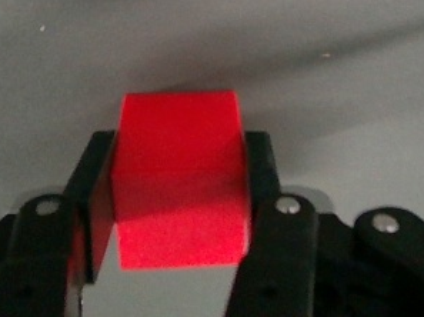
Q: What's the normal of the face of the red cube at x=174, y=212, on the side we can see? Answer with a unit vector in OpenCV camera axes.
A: (0.05, 0.58, -0.82)
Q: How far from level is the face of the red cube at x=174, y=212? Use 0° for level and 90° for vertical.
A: 5°.
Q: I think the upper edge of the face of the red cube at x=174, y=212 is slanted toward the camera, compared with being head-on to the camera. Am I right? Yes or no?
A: Yes.
